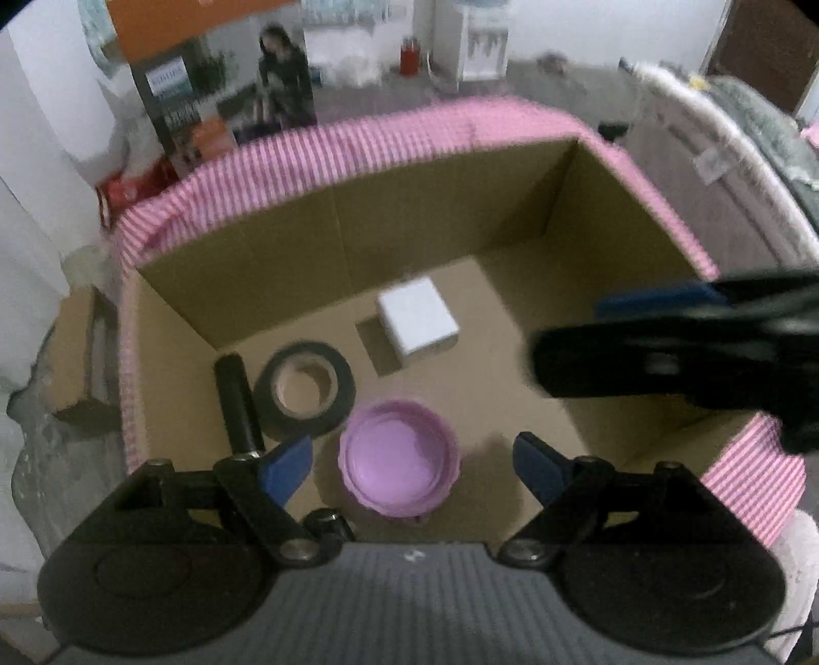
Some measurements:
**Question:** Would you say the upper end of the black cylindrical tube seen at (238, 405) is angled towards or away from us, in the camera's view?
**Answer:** Away from us

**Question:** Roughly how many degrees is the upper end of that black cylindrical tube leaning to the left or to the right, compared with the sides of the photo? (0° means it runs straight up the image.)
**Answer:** 14 degrees to the left

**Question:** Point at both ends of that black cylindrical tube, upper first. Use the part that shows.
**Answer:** (226, 355) and (251, 454)

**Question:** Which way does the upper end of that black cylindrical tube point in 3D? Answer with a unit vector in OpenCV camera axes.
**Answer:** [-0.41, -0.80, 0.44]

